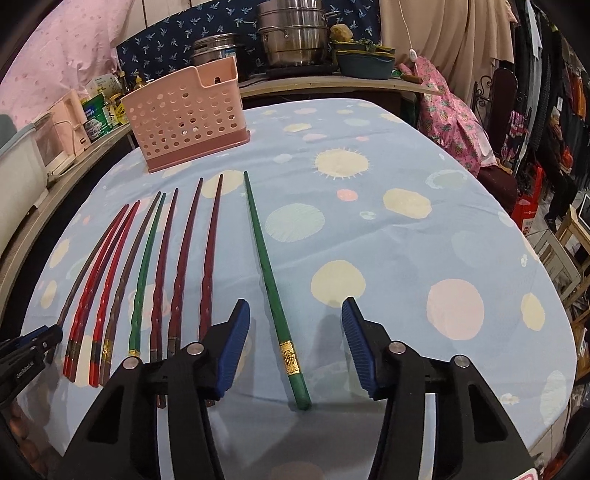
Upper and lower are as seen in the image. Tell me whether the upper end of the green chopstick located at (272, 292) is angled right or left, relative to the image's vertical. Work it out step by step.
Ends: upper (245, 171); lower (305, 409)
Result: Left.
